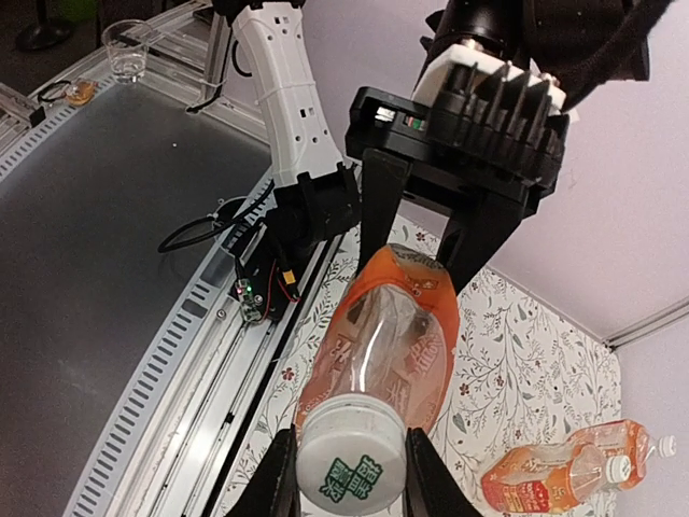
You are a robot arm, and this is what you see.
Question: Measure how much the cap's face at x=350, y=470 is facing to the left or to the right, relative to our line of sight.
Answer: 1 degree to the left

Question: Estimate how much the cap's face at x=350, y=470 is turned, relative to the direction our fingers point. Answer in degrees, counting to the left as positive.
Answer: 1

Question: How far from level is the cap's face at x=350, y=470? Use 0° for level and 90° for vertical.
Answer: 37 degrees

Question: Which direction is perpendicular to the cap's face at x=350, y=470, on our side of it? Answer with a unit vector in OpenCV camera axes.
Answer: (-0.03, -0.01, -1.00)

